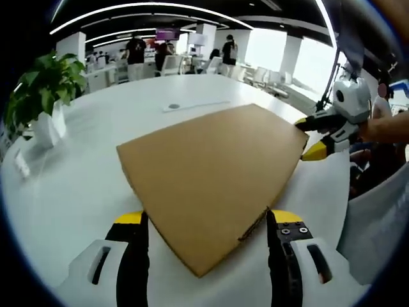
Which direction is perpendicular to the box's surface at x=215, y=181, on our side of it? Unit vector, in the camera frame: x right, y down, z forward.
[0.13, -0.73, -0.67]

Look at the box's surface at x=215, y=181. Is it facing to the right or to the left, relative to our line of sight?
right

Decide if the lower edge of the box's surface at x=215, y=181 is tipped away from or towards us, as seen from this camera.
towards

